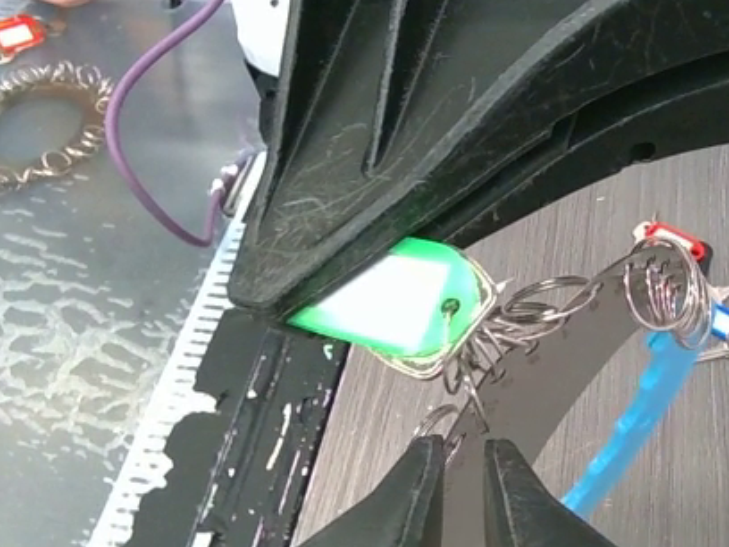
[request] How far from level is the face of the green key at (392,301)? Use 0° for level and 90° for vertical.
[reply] 21°
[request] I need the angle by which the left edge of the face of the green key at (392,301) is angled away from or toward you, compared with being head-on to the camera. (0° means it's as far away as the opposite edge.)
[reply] 27° away
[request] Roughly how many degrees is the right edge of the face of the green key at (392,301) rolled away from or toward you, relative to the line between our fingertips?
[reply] 19° toward
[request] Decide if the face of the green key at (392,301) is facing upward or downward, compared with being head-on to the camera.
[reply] up
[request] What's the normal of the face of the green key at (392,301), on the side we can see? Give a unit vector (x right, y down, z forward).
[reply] (-0.45, -0.37, -0.81)
